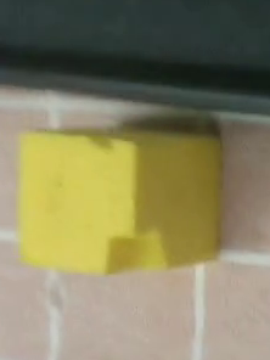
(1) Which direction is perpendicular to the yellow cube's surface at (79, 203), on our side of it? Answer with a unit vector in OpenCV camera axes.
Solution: x=-0.59, y=-0.05, z=-0.81
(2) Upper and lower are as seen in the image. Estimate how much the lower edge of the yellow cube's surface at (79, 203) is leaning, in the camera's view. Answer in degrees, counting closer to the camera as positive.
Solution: 2
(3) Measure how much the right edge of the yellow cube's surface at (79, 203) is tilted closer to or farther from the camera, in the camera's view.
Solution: 38 deg closer to the camera.
